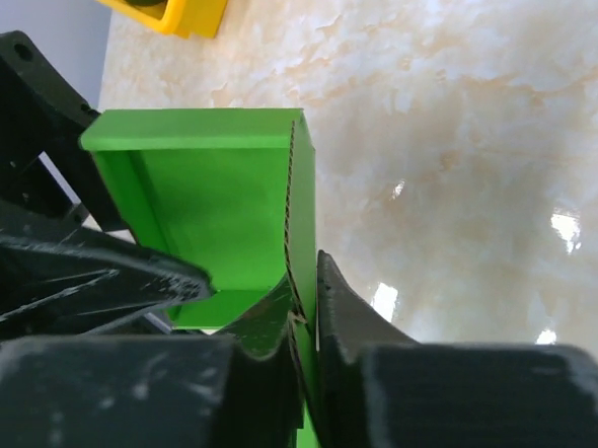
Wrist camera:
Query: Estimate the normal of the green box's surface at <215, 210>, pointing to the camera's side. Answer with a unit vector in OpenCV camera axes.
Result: (-0.09, 0.68, -0.73)
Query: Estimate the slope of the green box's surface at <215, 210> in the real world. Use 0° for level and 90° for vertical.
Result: 55 deg.
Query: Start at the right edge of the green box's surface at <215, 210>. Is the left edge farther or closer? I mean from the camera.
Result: Farther.
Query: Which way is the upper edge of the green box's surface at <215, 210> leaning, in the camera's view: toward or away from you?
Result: Toward.
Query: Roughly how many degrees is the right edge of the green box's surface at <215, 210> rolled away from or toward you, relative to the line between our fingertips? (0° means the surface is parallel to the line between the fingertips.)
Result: Toward by 3 deg.
